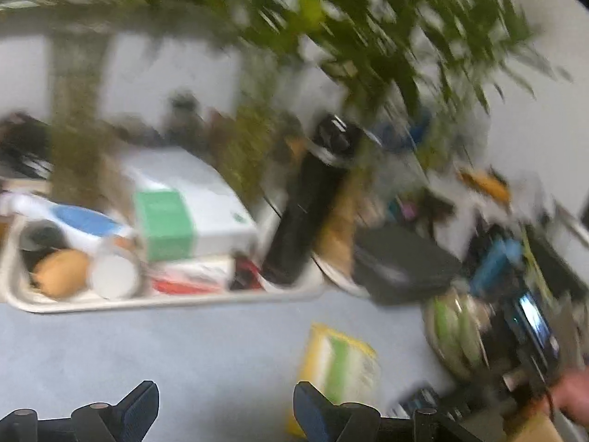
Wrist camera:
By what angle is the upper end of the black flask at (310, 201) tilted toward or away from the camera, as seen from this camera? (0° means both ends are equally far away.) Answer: Toward the camera by 23°.
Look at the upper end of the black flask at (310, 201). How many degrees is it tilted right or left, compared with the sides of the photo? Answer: Right by 23°.
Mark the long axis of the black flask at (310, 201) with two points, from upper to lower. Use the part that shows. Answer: (344, 119) and (275, 284)
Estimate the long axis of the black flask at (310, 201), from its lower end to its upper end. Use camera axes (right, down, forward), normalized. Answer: x=0.35, y=-0.84, z=-0.42
